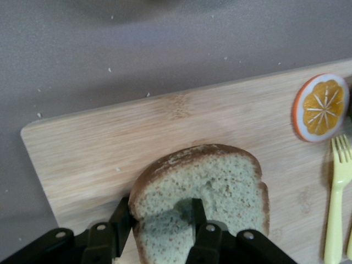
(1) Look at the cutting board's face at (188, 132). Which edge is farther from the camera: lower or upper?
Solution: lower
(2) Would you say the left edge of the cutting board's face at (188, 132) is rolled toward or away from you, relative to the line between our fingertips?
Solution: toward
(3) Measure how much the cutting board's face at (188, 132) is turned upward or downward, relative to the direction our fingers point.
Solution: 9 deg down
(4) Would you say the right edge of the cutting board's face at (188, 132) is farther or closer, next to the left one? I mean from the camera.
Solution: farther
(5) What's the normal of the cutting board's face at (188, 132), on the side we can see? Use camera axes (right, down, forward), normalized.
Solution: (0.27, 0.25, -0.93)
